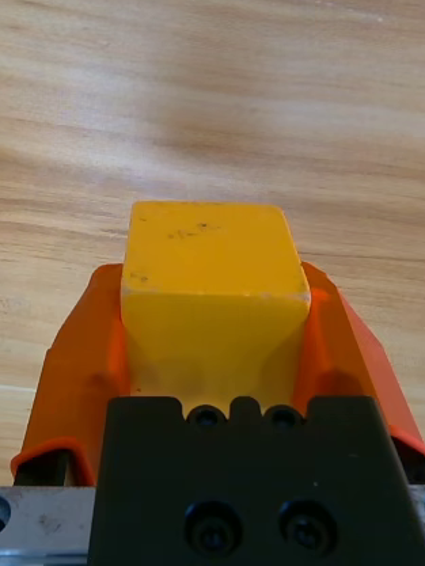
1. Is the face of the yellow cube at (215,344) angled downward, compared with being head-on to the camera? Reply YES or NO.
YES
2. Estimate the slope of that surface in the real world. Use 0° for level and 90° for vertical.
4°.
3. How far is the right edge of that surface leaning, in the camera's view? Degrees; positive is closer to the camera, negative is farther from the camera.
-2
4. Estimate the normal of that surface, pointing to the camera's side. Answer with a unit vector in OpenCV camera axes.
(0.03, 0.56, -0.83)
